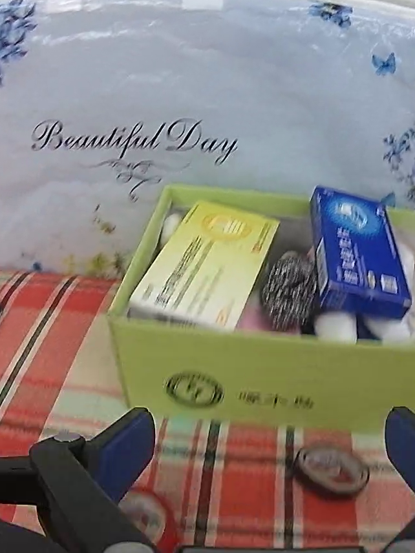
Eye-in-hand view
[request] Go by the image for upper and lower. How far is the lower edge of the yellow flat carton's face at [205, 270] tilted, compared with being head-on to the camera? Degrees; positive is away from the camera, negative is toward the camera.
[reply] -49
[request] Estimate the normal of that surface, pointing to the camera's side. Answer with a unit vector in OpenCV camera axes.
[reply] [0.07, -0.75, -0.66]
